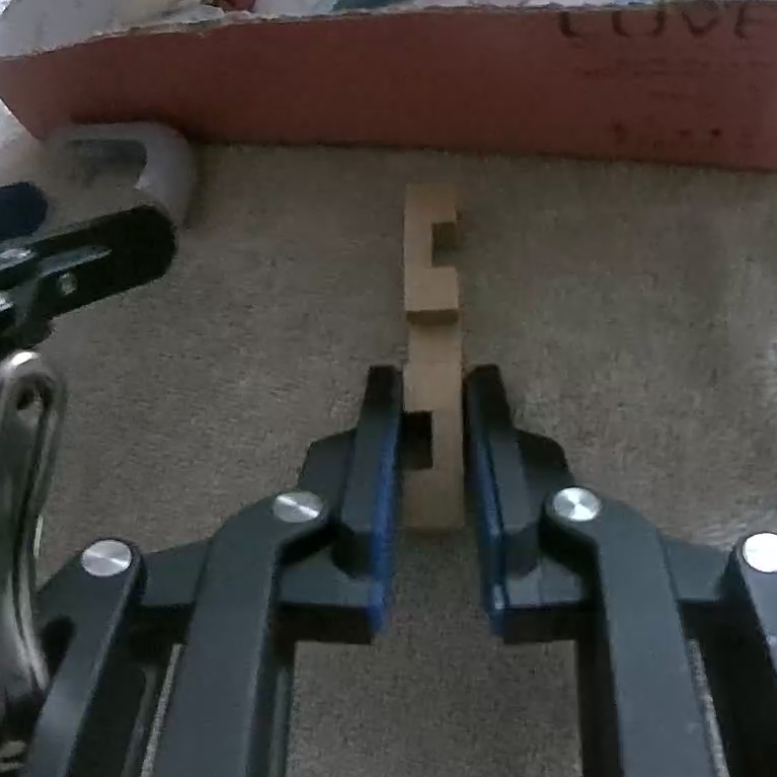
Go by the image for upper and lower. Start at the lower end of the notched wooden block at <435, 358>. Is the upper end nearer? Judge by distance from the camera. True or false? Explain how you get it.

Ends: upper <425, 184>; lower <444, 532>
Axis, lower to upper (right, down, forward): [-0.03, -0.97, 0.25]
Result: False.

